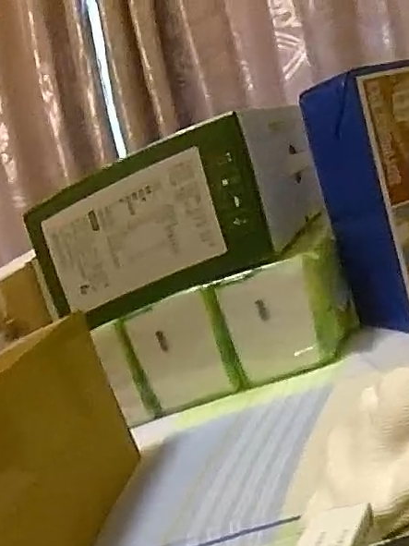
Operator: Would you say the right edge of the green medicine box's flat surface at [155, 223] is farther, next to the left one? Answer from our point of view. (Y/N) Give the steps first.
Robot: Normal (right, down, forward): x=-0.30, y=0.23, z=-0.92
Result: N
